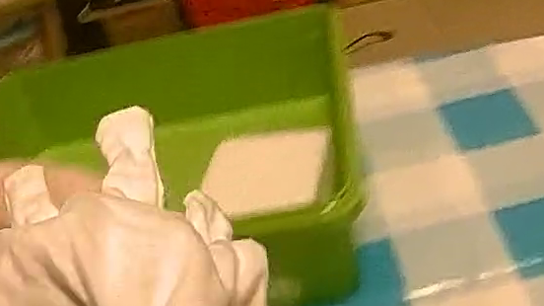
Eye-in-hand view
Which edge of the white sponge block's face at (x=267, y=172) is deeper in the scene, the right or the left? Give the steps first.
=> Normal (right, down, forward): (-0.24, -0.78, -0.58)
Result: The left edge.
